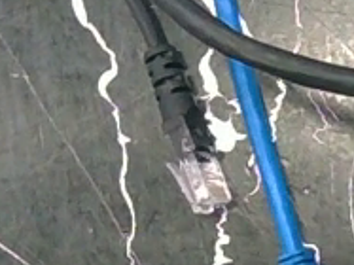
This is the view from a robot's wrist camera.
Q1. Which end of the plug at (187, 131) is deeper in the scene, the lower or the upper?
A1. upper

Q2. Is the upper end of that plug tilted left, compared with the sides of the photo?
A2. yes

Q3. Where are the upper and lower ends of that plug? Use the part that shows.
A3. (159, 46) and (214, 211)

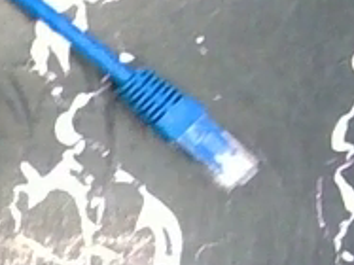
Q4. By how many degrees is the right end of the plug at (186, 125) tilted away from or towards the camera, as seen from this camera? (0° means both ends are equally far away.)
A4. 9 degrees away

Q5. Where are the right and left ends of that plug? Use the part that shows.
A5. (250, 177) and (126, 76)

